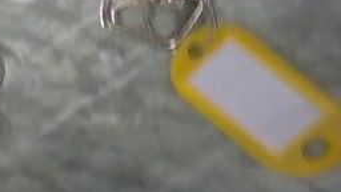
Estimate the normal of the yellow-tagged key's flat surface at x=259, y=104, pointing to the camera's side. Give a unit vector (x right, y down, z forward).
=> x=0.05, y=0.21, z=-0.98
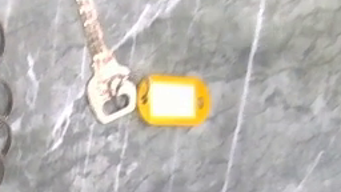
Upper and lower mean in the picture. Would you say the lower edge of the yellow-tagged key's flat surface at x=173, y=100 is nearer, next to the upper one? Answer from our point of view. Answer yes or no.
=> Yes
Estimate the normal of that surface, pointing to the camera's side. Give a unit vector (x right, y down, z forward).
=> x=0.71, y=-0.12, z=-0.69
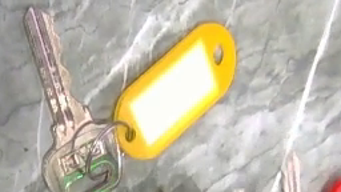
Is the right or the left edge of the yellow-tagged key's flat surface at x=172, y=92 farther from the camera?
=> Right
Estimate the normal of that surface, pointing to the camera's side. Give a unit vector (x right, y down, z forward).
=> x=0.63, y=0.03, z=-0.77
